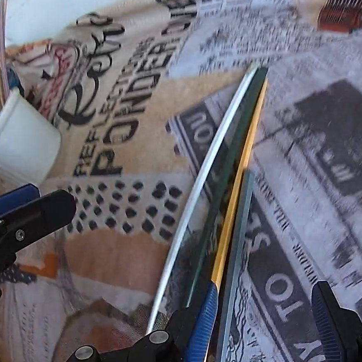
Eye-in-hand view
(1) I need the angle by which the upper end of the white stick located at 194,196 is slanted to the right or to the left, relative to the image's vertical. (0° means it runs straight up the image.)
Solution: 22° right
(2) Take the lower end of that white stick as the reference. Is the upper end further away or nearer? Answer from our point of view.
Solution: Further away
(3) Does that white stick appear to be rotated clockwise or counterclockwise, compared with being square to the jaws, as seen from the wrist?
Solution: CW
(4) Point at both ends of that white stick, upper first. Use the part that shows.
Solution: 255,64 and 148,335
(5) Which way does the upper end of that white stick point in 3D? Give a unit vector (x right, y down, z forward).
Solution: [0.38, -0.89, 0.26]
